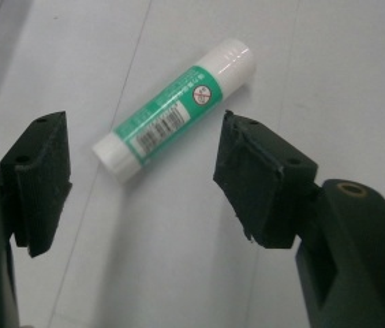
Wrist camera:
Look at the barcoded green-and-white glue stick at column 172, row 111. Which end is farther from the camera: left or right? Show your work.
Ends: right column 247, row 47; left column 106, row 167
Axis, left to right (right, down, forward): x=0.71, y=-0.65, z=0.26
Result: right
